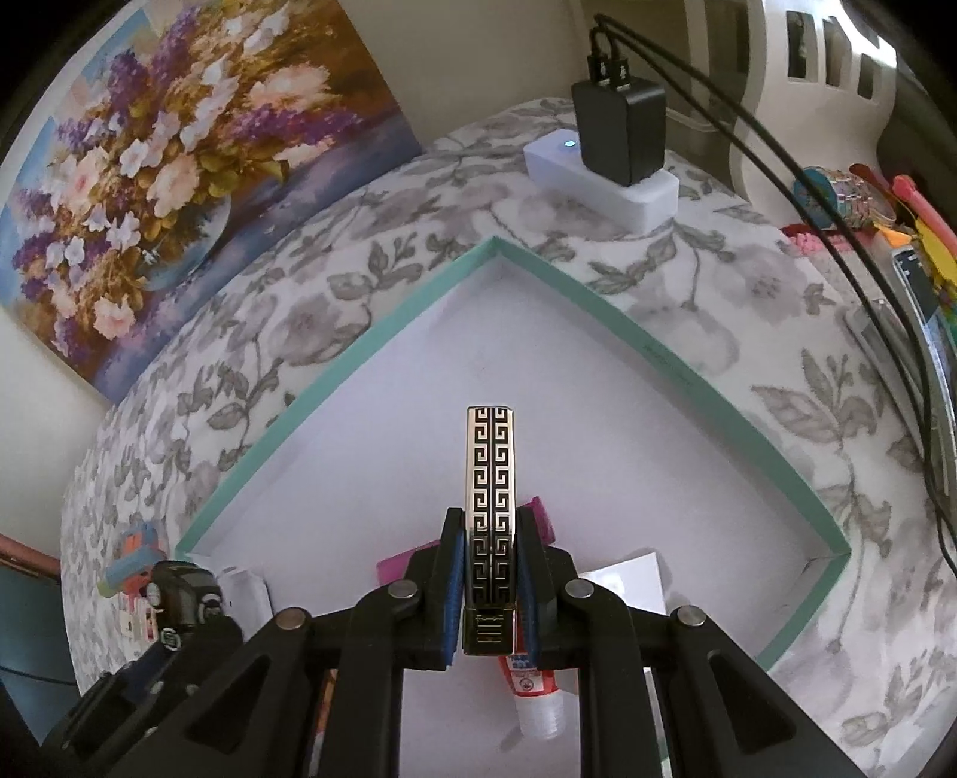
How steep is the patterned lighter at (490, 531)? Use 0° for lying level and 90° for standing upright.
9°

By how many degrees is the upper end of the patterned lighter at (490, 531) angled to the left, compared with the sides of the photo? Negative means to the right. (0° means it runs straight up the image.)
0

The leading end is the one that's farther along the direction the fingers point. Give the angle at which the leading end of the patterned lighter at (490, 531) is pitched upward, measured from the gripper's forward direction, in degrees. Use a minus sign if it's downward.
63

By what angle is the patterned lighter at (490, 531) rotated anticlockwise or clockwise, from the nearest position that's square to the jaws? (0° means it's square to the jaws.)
0°

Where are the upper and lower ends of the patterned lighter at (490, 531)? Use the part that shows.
(491, 406) and (489, 655)

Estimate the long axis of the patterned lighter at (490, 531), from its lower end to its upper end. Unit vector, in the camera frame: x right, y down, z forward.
[0.01, -0.95, 0.30]

